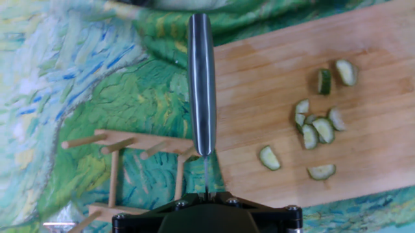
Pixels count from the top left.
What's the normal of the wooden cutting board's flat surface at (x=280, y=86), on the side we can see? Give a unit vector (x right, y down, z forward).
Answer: x=-0.16, y=0.06, z=-0.99
